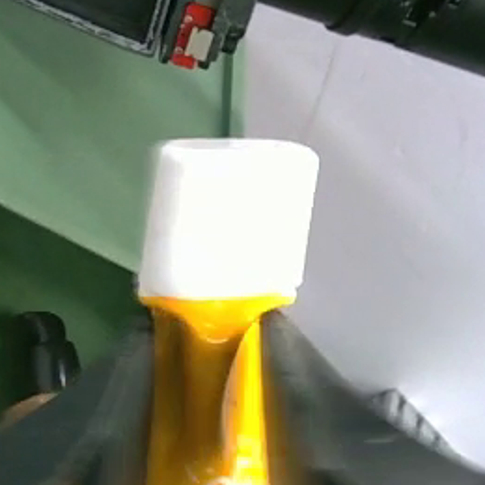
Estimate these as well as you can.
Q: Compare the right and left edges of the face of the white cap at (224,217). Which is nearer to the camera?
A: the left edge
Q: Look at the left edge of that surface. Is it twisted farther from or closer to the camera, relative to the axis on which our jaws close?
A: closer to the camera
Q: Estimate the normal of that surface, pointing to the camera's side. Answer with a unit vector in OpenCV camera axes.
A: x=0.18, y=0.01, z=-0.98
